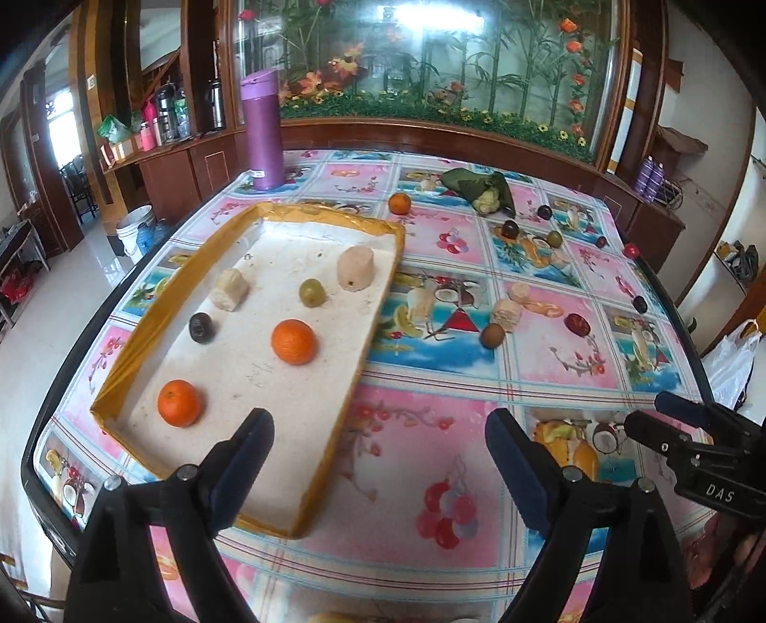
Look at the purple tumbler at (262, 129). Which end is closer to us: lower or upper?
The upper end.
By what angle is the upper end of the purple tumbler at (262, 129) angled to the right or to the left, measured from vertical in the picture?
To the left by 5 degrees.
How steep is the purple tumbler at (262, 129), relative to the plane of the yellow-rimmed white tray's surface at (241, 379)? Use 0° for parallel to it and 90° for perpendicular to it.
88 degrees.
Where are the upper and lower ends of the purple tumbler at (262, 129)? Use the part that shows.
(258, 70) and (270, 189)
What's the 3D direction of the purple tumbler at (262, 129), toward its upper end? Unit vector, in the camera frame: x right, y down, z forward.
x=0.06, y=-0.70, z=-0.71
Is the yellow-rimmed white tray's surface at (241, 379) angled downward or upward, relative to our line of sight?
Upward.
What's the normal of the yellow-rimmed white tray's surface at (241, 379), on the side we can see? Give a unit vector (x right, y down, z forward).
x=0.06, y=-0.68, z=-0.73
